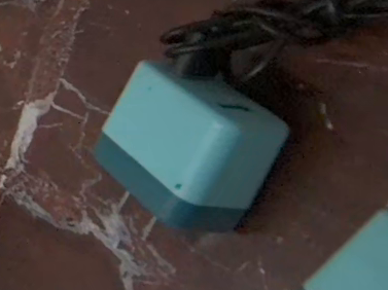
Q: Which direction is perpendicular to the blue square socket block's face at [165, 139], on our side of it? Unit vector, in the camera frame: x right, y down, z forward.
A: x=-0.66, y=-0.03, z=-0.75
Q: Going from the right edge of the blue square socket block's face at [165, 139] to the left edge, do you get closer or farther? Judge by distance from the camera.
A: Farther
